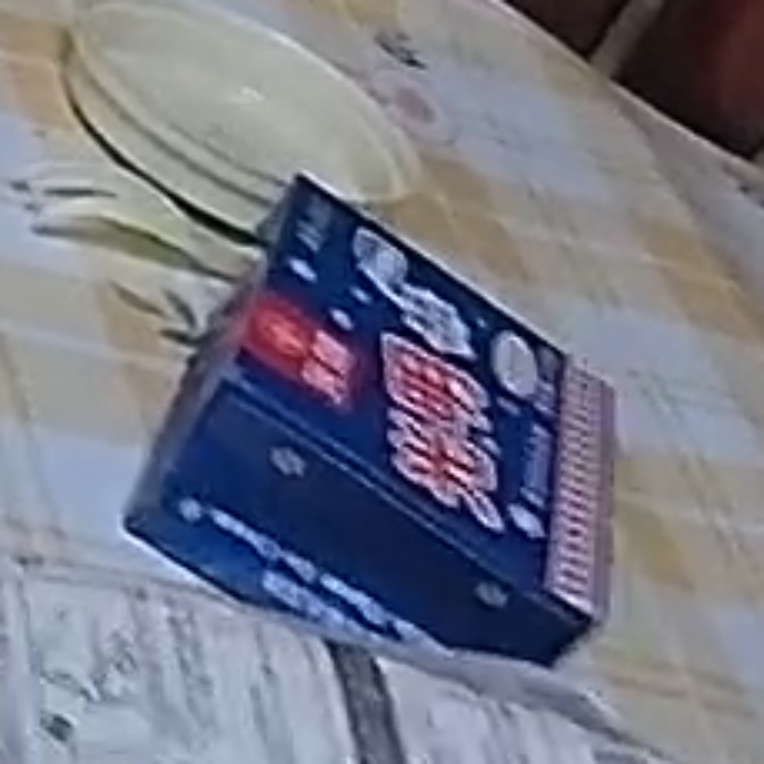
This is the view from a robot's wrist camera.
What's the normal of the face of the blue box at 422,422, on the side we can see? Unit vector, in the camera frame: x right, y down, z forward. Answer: x=0.55, y=-0.69, z=-0.47
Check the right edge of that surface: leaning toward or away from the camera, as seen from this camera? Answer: Away from the camera.
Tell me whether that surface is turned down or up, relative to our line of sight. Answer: Up.
